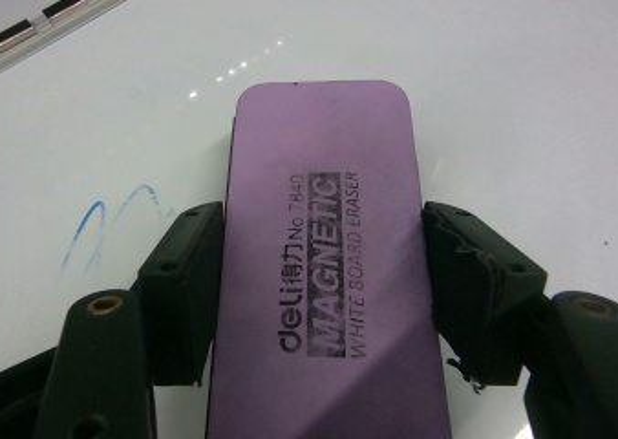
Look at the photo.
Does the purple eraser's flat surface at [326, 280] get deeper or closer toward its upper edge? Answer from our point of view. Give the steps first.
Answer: Normal (right, down, forward): x=0.01, y=-0.38, z=-0.92
Result: Deeper
